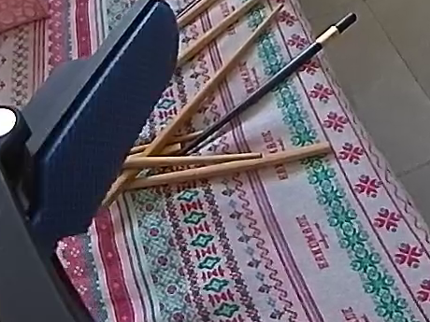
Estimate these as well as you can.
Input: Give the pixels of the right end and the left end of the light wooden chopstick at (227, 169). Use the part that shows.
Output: (330, 146) and (123, 185)
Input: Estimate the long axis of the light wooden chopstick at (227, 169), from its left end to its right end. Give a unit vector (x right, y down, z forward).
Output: x=0.95, y=-0.22, z=-0.20
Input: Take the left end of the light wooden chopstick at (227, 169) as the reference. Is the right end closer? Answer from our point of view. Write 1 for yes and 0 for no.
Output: 1
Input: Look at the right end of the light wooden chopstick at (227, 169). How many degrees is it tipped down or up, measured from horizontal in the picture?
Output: up by 11 degrees
